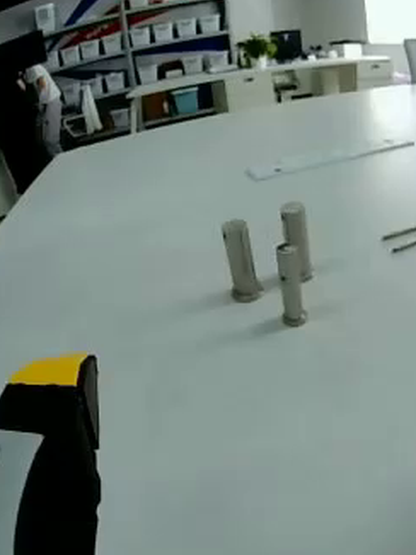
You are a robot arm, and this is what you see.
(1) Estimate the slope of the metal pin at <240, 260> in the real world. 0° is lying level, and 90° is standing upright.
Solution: 88 degrees
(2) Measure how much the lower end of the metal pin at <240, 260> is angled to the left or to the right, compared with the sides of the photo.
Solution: 12 degrees to the right
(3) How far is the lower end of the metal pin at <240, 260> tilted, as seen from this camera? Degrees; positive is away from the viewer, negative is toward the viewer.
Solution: 32
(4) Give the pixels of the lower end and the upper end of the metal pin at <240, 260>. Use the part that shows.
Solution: <249, 301> and <232, 220>
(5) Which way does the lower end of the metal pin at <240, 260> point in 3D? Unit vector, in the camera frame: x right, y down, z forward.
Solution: [0.22, 0.81, 0.54]
